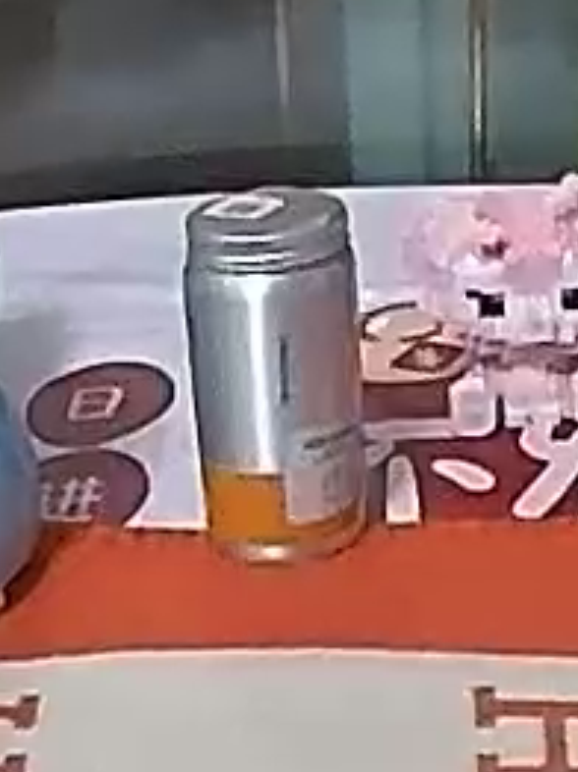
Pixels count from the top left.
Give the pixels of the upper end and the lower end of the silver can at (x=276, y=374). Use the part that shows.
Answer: (x=268, y=189) and (x=287, y=559)
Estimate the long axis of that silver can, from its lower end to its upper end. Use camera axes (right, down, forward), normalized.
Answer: (-0.06, -0.94, -0.35)
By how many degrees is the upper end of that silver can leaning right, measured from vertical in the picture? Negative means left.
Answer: -3
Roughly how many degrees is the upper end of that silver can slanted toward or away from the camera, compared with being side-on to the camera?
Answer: Toward by 20 degrees.
